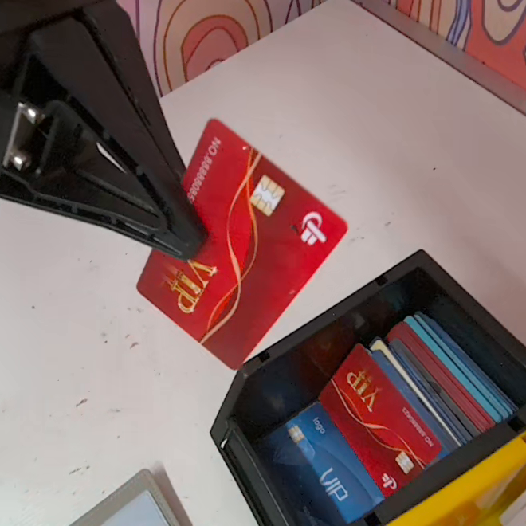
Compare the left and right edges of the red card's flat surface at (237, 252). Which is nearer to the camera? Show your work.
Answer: Normal (right, down, forward): x=-0.45, y=0.35, z=-0.82
Result: the right edge
